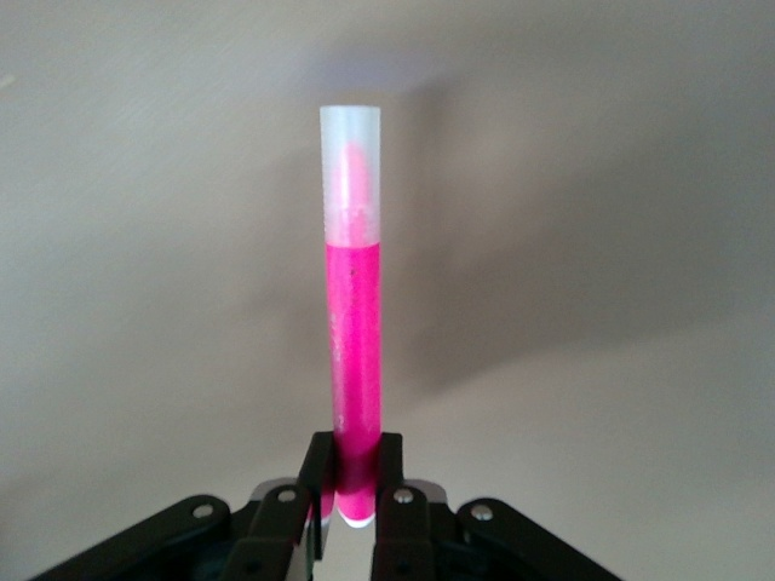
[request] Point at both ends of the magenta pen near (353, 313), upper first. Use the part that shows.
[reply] (348, 106) and (360, 526)
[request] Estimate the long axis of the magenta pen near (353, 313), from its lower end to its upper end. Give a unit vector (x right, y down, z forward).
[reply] (-0.01, -0.97, -0.26)
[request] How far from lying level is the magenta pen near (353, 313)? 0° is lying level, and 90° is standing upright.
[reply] 10 degrees.
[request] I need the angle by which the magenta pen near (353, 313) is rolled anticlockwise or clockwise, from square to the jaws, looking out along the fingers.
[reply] 0 degrees.
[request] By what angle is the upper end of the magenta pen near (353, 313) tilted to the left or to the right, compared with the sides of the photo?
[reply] Left by 2 degrees.
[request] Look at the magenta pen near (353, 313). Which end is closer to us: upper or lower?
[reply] Upper.
